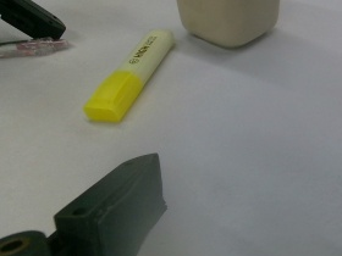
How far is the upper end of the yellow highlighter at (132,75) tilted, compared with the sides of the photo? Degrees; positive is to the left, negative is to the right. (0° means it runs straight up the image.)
-39
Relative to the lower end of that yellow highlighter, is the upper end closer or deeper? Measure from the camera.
deeper
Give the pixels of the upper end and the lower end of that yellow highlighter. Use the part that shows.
(168,30) and (94,121)
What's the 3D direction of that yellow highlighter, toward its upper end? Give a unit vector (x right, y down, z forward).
(0.34, -0.68, 0.65)
